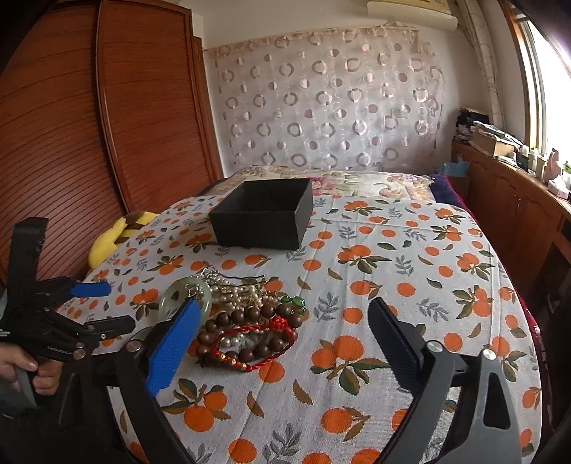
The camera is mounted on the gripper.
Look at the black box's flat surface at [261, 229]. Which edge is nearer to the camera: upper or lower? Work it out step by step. Normal (right, down, forward): x=-0.26, y=0.54, z=-0.80
Result: upper
